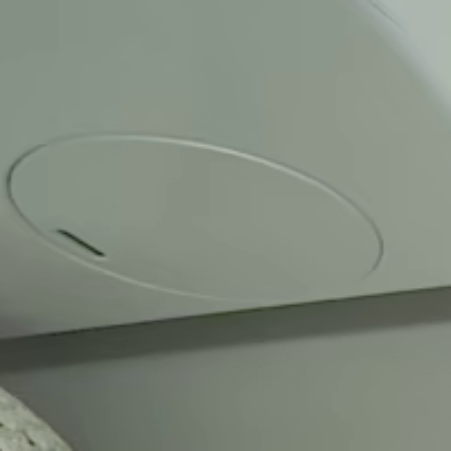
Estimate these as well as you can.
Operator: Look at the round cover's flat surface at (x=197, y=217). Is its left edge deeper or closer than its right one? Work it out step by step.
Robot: Normal (right, down, forward): x=-0.17, y=0.85, z=-0.50
Result: Deeper.
